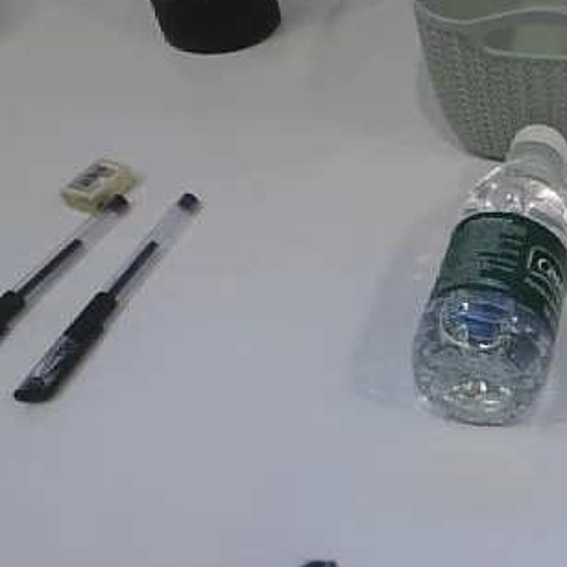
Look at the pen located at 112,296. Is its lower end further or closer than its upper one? Closer.
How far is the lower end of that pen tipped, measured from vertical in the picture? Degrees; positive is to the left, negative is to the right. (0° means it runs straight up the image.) 39
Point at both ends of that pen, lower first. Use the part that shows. 25,403 and 194,195
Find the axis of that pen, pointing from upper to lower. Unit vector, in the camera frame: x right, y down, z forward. x=-0.40, y=0.65, z=-0.65
